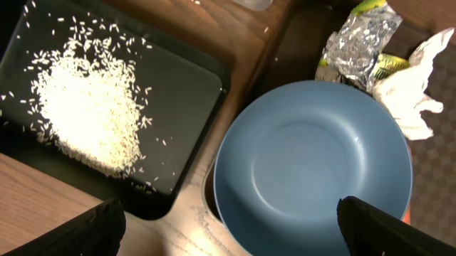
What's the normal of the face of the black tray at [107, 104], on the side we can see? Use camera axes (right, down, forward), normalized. [0.00, 0.07, -1.00]
